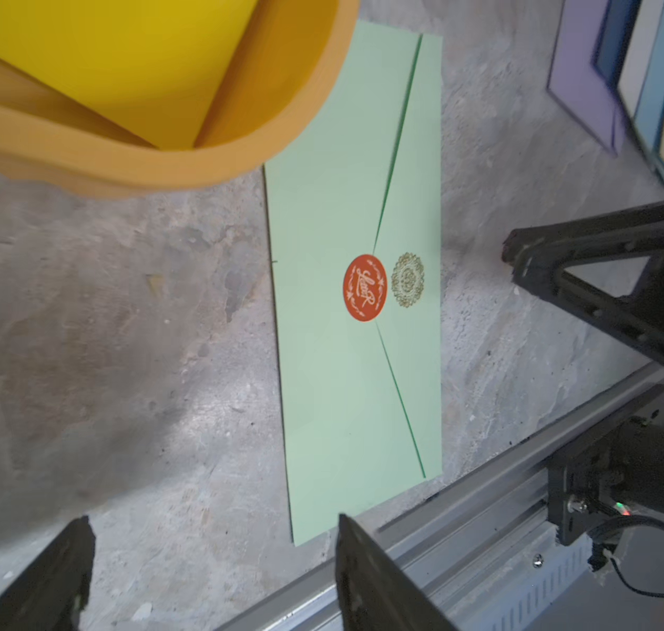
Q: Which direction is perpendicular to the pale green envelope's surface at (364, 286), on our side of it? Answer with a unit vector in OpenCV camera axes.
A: x=0.68, y=0.10, z=-0.73
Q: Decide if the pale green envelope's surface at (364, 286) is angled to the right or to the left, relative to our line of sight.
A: right
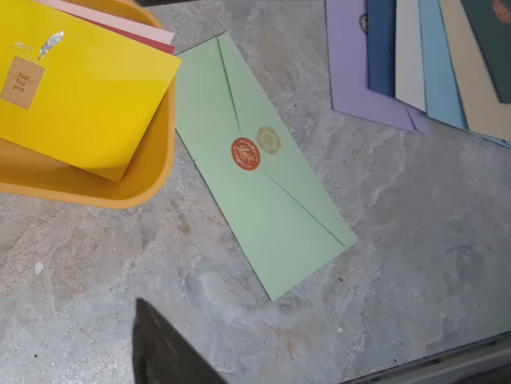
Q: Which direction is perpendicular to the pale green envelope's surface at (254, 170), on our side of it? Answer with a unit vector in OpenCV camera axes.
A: x=0.66, y=-0.11, z=-0.75
